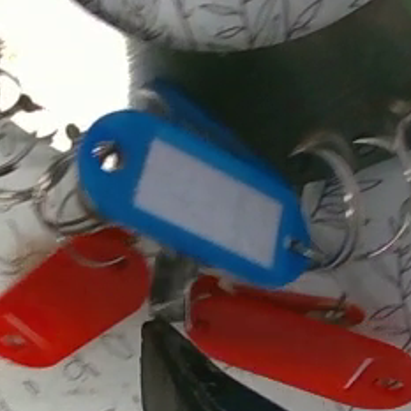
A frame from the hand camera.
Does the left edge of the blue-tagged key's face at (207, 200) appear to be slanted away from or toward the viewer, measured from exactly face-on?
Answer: toward
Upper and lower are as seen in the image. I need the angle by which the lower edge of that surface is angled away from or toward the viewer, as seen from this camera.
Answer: 17° toward
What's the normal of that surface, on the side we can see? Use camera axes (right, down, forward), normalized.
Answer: (0.48, -0.25, -0.84)
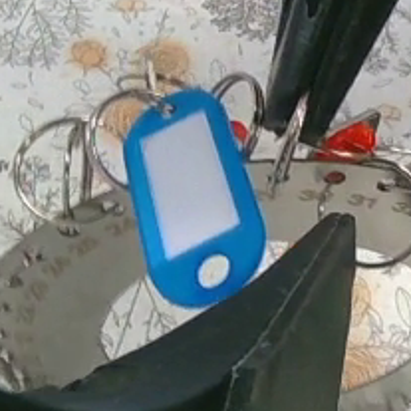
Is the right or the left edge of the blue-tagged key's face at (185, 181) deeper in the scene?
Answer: left
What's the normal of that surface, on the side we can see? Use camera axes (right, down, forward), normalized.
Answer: (-0.41, -0.50, -0.76)
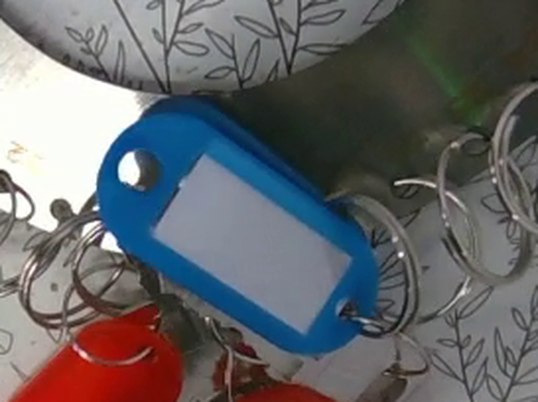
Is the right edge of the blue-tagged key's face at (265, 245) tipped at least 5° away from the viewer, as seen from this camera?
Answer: yes
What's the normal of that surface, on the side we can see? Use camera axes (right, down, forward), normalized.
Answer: (0.33, -0.01, -0.94)
